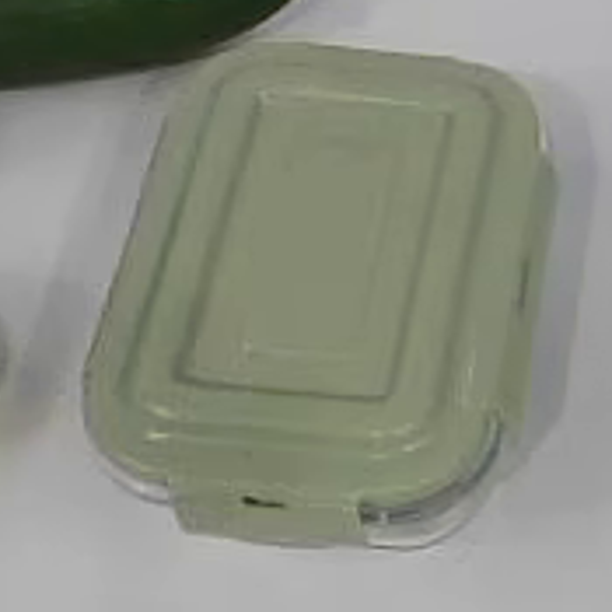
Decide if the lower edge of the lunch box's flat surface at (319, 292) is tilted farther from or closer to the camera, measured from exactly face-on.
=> closer
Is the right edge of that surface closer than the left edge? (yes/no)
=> yes
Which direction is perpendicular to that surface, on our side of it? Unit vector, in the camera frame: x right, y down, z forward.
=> (-0.15, -0.56, -0.81)
